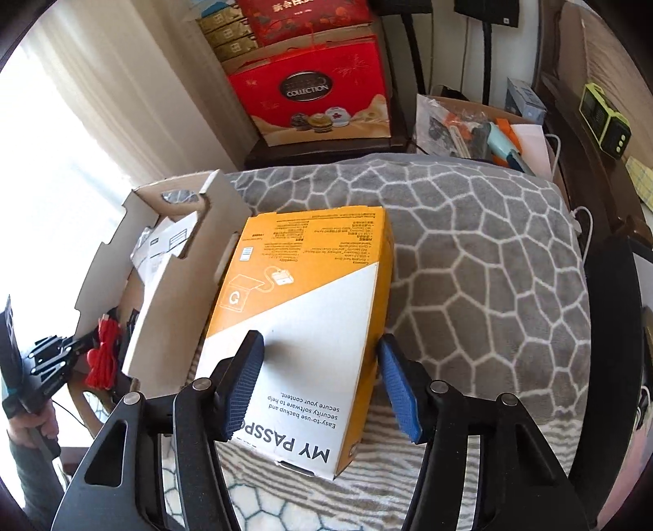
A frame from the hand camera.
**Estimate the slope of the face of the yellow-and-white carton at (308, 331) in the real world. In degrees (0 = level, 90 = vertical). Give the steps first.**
Normal (right, down, forward): x=-0.31, y=-0.43, z=-0.85
Up: x=-0.24, y=-0.46, z=-0.86
Result: 4 deg

